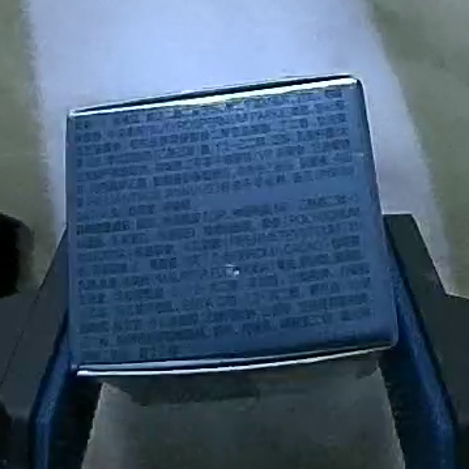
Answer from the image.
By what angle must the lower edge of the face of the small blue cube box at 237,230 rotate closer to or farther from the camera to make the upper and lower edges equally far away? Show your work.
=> Normal (right, down, forward): [-0.08, -0.27, -0.96]
Result: turn it 16 degrees farther from the camera
